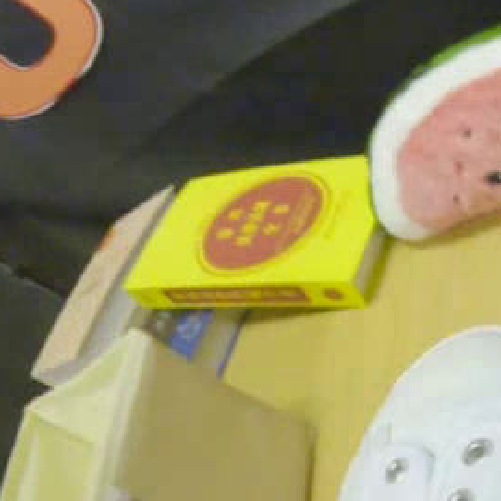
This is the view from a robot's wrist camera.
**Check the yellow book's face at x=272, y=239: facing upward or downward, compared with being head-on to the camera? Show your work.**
Normal (right, down, forward): x=-0.47, y=-0.61, z=-0.64
Result: Up.

